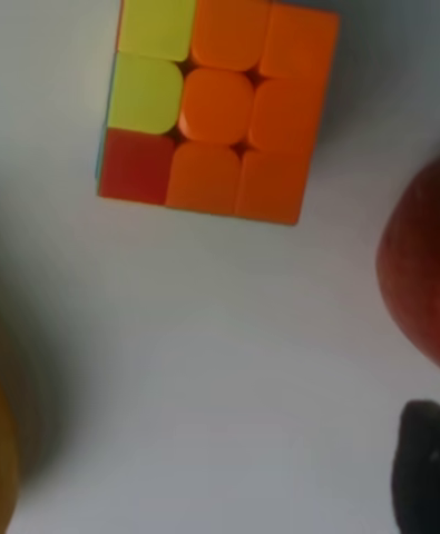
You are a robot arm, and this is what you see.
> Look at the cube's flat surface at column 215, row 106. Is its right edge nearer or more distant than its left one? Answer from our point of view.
more distant
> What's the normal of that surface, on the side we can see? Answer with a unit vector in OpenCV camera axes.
(0.15, 0.21, -0.97)
